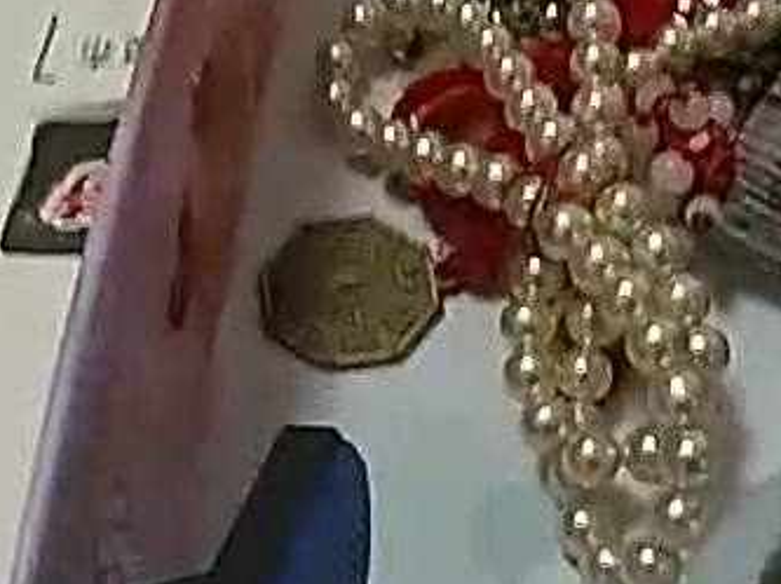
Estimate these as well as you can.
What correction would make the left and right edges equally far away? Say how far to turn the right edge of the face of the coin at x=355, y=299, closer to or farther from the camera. Turn it farther from the camera by 4 deg.
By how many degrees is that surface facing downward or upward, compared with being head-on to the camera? Up by 32 deg.
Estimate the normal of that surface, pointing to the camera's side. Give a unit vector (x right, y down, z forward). [-0.05, -0.54, -0.84]
